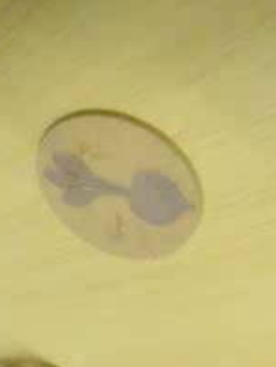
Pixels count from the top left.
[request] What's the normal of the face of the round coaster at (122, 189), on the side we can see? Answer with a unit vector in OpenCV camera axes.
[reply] x=-0.39, y=0.59, z=-0.70
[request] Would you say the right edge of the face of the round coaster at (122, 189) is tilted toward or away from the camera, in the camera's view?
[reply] toward
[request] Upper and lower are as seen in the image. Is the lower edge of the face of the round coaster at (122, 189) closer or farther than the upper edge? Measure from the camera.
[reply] farther
